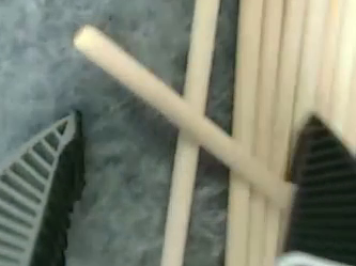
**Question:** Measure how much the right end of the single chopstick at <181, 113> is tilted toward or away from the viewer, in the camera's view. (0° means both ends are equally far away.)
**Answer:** 28° away from the viewer

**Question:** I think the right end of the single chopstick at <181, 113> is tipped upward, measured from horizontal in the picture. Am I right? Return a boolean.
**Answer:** False

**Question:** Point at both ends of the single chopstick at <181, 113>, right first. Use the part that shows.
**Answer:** <291, 203> and <78, 30>

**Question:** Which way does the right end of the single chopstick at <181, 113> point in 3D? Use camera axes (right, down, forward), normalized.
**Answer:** [0.70, 0.55, 0.46]

